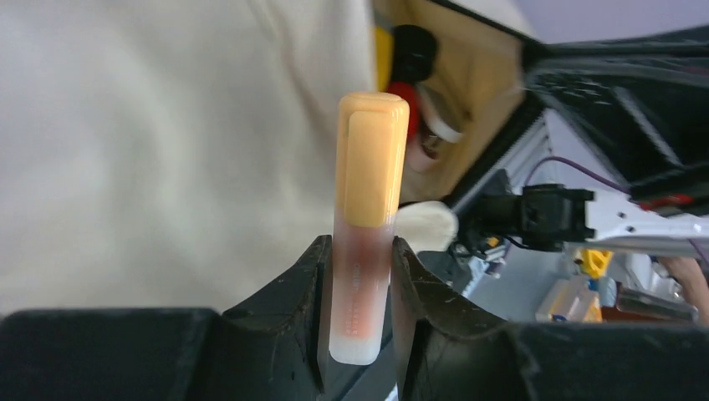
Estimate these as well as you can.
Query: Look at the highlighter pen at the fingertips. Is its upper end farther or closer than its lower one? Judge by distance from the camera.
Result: Closer.
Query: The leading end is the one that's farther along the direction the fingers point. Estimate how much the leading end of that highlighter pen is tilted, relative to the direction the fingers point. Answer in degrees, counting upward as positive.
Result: 65
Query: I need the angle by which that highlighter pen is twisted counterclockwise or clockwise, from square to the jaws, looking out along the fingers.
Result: 3° CW.
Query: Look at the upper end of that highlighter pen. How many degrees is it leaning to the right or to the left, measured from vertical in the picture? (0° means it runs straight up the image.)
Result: 4° right.
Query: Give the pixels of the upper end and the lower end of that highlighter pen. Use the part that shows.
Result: (372, 92) and (354, 364)
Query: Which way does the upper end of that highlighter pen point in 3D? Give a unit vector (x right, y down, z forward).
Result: (0.05, -0.91, -0.41)
